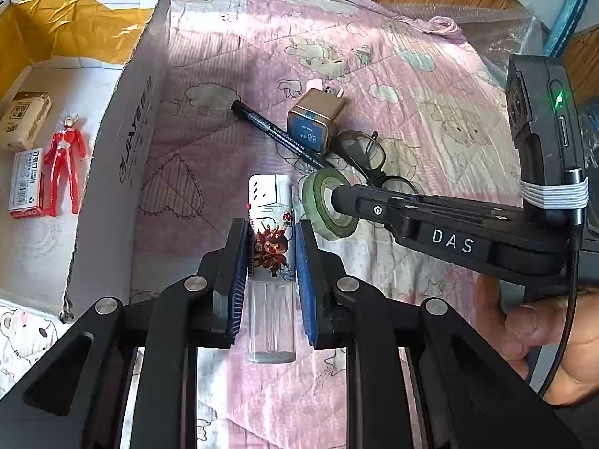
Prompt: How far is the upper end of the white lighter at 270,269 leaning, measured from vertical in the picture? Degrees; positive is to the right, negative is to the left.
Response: 2

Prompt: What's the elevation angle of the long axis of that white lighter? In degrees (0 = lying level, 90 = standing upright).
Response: 9 degrees

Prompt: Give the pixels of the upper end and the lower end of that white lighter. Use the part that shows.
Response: 273,174 and 267,363

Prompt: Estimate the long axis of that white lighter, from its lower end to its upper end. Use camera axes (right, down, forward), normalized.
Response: x=0.00, y=-0.97, z=0.23

